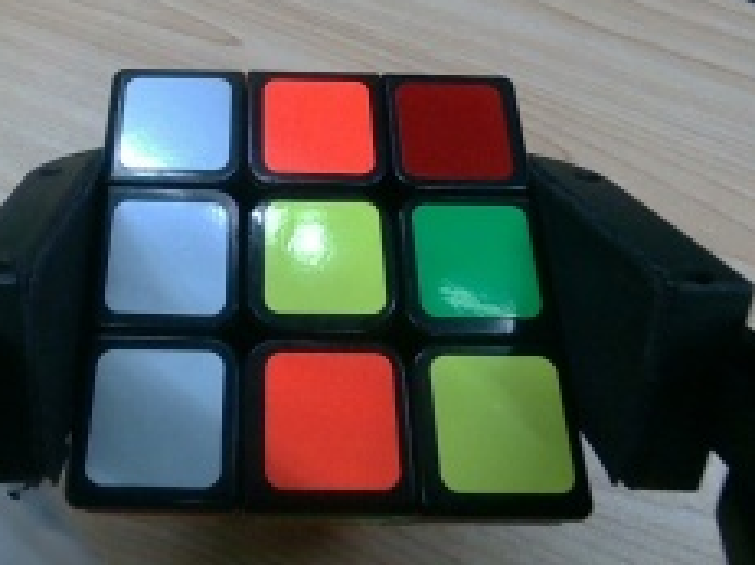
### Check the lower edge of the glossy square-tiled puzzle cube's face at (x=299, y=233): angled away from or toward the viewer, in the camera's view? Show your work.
Normal (right, down, forward): [0.16, -0.32, -0.93]
Result: Toward the viewer

